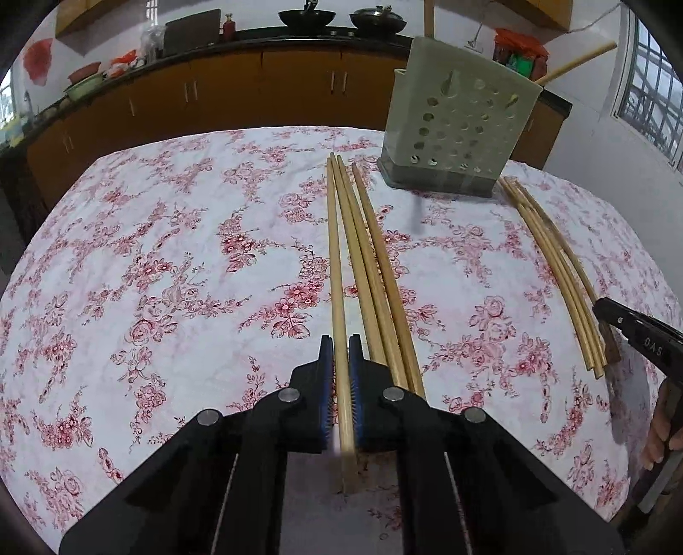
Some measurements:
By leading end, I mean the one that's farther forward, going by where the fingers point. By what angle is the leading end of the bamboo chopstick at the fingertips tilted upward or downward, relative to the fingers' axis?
35 degrees up
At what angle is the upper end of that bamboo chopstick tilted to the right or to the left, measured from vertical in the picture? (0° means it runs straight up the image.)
4 degrees left
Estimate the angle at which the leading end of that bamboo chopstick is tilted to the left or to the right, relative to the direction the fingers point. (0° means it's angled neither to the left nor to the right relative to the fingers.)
4 degrees left
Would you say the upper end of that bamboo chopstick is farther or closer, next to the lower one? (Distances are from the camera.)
Farther
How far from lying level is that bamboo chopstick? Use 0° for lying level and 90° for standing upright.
2 degrees
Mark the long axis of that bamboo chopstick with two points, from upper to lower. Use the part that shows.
329,158 and 350,491
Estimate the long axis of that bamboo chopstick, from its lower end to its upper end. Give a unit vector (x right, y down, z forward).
x=-0.06, y=-0.77, z=0.64
